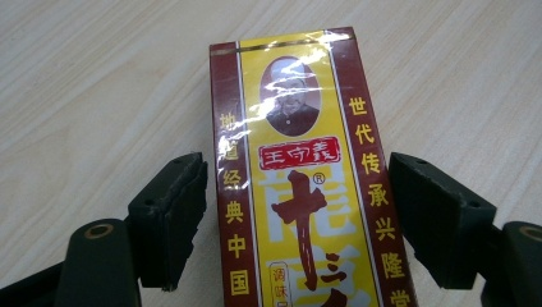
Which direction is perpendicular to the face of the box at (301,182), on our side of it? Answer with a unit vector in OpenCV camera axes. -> x=-0.04, y=-0.26, z=-0.96
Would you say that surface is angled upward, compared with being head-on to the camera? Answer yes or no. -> yes
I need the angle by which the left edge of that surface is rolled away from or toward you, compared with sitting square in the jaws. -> 3° away
